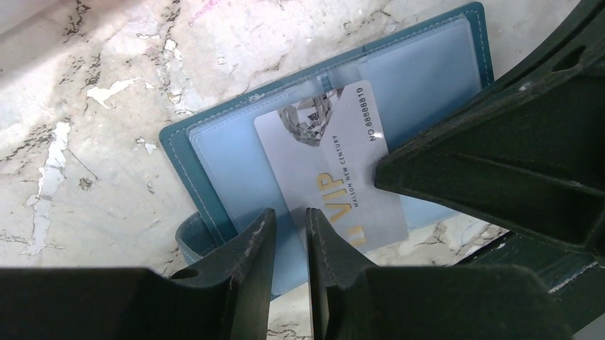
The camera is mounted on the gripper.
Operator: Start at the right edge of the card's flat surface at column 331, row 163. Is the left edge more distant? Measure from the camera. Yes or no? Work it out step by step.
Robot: Normal (right, down, forward): (0.14, 0.30, -0.94)
Result: No
